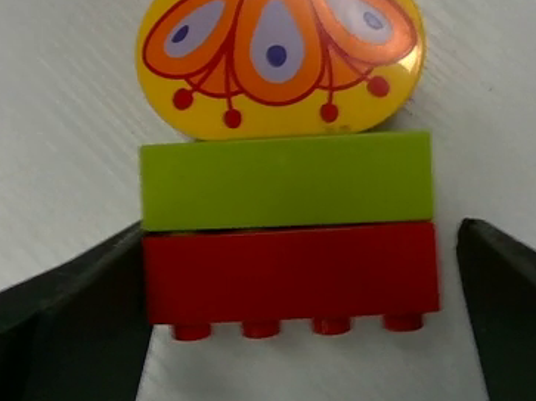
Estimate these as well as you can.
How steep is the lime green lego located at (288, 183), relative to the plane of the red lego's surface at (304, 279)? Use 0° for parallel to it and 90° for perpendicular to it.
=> 0 degrees
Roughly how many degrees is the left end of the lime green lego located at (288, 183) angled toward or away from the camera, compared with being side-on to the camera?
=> away by 7 degrees
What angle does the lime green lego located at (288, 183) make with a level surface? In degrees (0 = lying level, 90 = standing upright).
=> 0 degrees
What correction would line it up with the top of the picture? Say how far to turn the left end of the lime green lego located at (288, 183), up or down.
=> turn it up by 2 degrees
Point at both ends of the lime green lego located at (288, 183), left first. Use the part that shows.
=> (141, 188) and (432, 178)
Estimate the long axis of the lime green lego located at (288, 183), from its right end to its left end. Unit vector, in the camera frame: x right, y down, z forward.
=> (-0.99, 0.03, 0.15)
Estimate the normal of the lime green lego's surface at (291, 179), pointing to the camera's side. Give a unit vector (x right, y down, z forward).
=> (-0.14, 0.05, -0.99)
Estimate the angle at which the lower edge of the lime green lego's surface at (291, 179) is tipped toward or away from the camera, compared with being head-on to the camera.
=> away by 1 degree
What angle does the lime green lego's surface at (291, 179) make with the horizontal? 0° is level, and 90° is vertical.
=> 1 degree
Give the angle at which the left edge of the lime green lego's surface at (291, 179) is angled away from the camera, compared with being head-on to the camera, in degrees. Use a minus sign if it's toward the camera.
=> 6
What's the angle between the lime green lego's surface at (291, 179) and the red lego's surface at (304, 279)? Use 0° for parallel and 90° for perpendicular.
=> 2 degrees
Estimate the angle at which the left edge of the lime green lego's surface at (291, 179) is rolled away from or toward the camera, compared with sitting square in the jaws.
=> away by 3 degrees
